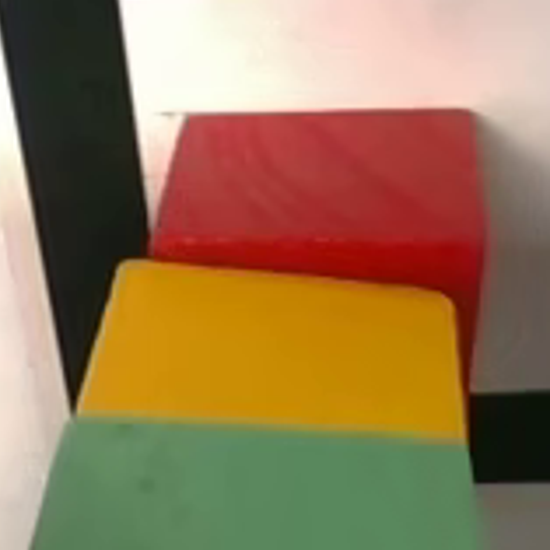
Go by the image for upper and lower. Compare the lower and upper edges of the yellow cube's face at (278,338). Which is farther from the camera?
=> the upper edge
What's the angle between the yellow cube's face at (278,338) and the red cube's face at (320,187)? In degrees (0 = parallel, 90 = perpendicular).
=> 5 degrees
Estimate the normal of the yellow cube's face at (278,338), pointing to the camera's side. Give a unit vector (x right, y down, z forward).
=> [0.05, -0.90, -0.43]
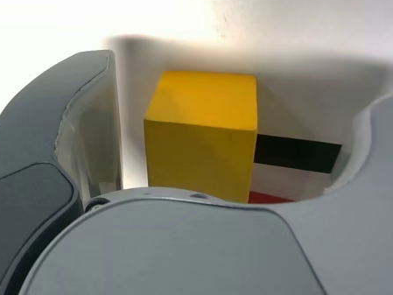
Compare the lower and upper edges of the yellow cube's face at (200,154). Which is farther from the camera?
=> the lower edge
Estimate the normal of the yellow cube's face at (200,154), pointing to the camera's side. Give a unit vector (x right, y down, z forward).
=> [-0.11, 0.62, -0.77]
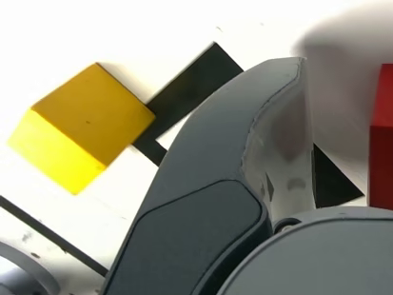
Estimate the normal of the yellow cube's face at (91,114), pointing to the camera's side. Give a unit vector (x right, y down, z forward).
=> [0.52, -0.37, -0.77]
